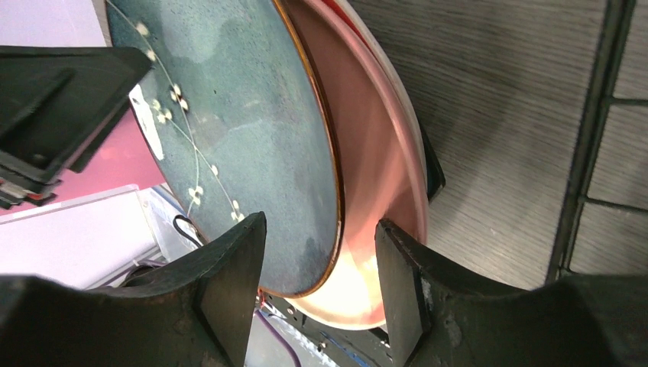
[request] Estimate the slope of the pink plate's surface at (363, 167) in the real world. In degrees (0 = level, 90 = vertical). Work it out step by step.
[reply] Normal (right, down, forward): [-0.66, 0.45, -0.60]
Up: [-0.63, 0.46, -0.63]
Result: 2°.
